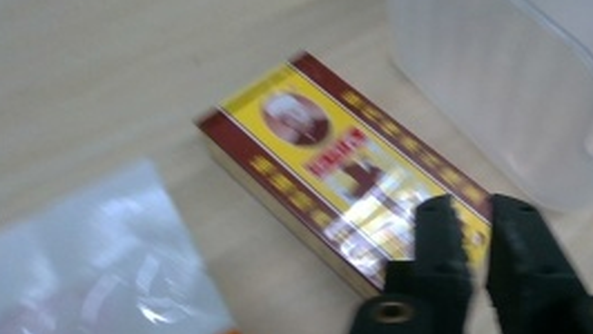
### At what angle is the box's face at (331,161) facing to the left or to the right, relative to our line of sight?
4 degrees left.

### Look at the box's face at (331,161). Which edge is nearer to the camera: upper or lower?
Lower.

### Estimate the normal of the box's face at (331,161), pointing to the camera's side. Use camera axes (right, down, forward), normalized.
[-0.11, -0.51, -0.85]

